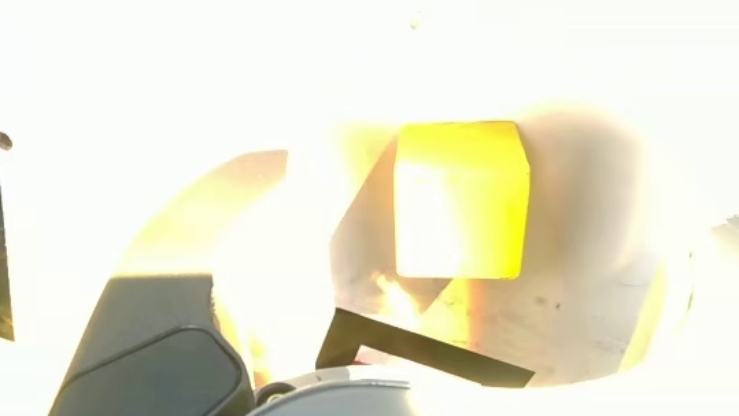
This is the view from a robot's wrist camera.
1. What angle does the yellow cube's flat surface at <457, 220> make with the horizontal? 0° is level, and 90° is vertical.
4°.
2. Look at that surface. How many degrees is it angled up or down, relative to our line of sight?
Down by 28°.
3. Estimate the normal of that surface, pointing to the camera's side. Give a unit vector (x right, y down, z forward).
[-0.09, 0.45, -0.89]
